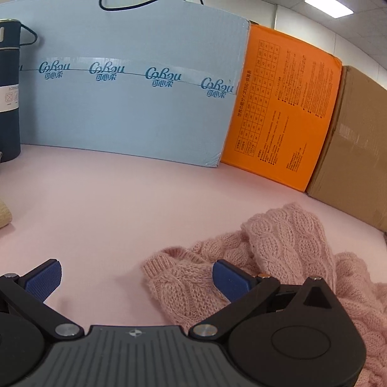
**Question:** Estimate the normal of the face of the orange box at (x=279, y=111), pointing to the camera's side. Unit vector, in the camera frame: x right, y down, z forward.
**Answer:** [-0.20, 0.40, -0.89]

